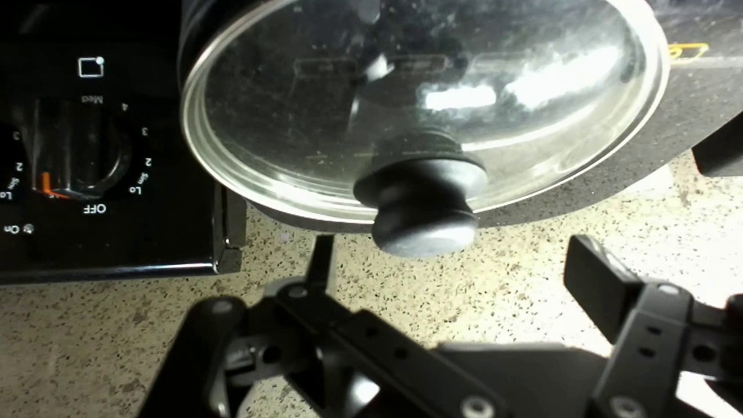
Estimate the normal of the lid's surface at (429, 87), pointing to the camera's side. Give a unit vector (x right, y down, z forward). [0.04, 0.90, -0.43]
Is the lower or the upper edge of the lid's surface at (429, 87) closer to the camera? upper
